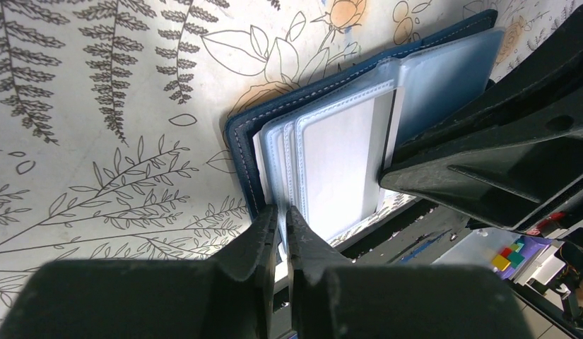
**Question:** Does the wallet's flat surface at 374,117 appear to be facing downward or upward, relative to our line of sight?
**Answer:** Down

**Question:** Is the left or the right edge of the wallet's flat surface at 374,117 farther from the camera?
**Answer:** Right

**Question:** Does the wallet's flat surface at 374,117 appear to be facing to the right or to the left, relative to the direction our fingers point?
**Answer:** Right

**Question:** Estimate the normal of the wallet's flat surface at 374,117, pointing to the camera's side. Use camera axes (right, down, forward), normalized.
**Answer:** x=0.52, y=0.53, z=-0.67

